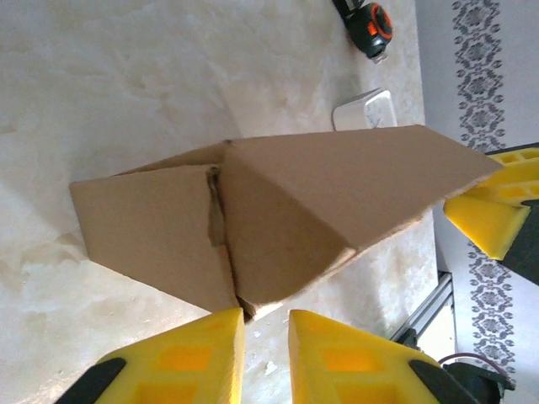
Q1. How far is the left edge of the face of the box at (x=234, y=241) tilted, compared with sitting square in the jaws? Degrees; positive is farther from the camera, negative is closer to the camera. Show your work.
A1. Normal (right, down, forward): x=-0.64, y=0.30, z=-0.70
Line between the fingertips: x=1.00, y=0.01, z=0.01
Result: 41

